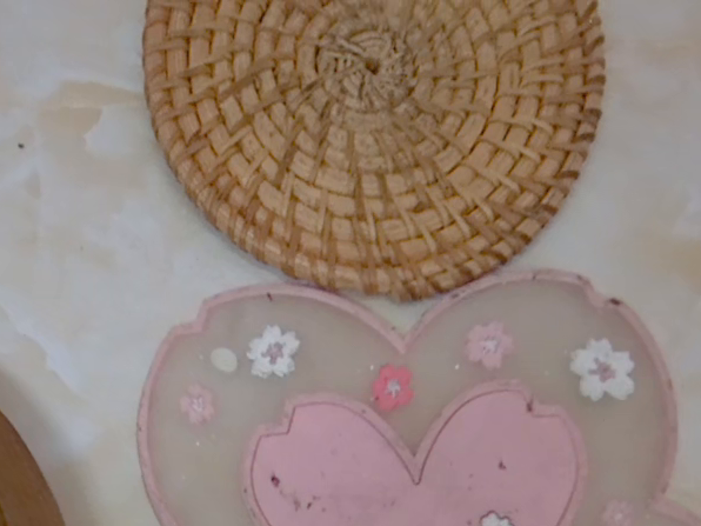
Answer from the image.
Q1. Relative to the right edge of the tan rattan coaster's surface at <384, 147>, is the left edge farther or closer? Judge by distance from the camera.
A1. Closer.

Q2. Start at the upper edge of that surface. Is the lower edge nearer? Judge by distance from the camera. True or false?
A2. True.

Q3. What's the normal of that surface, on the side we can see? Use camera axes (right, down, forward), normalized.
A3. [0.16, -0.54, -0.82]

